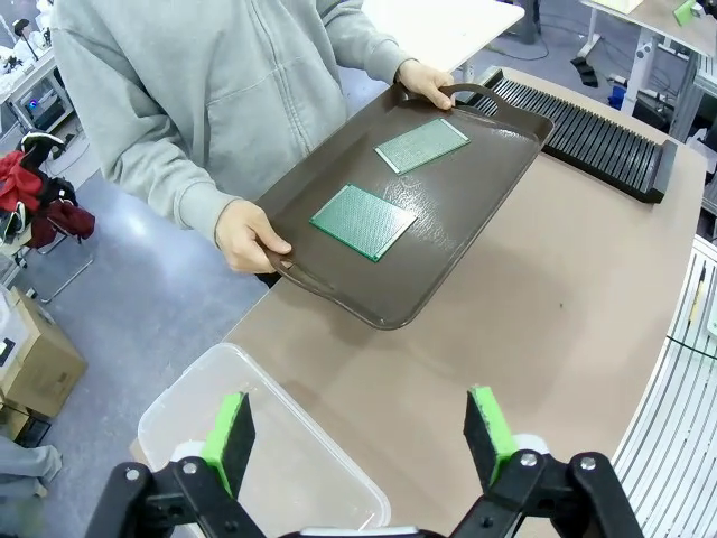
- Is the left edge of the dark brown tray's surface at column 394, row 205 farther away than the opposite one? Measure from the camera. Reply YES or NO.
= YES
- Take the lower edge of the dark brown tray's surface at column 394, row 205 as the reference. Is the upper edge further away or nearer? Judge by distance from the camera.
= further away
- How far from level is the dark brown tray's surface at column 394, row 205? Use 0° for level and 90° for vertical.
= 6 degrees
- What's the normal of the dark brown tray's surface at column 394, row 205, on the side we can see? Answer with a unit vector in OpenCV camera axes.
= x=-0.26, y=-0.56, z=-0.79
